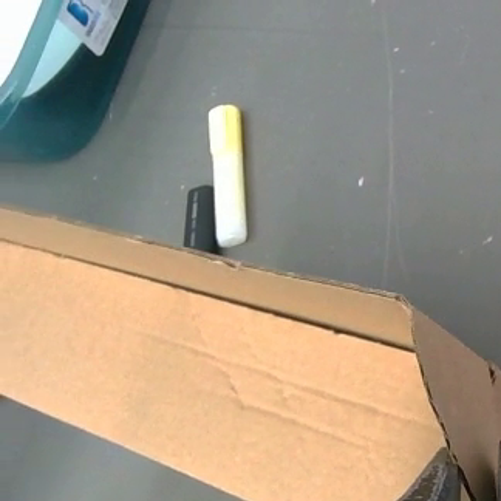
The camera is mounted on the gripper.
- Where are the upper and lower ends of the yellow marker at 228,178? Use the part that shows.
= 224,104 and 233,246
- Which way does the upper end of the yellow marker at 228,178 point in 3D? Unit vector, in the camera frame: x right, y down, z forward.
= (-0.03, -0.90, 0.43)
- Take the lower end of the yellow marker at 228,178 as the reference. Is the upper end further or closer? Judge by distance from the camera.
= Further
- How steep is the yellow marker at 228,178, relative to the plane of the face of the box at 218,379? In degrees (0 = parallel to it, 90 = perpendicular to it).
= 2°
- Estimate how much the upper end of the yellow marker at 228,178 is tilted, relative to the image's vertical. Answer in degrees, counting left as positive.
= 4
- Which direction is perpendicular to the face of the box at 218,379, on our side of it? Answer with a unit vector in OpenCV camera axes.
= (-0.63, -0.35, -0.70)
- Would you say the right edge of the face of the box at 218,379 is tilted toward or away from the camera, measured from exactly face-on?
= Toward the camera
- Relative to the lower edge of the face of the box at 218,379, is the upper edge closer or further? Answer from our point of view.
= Further
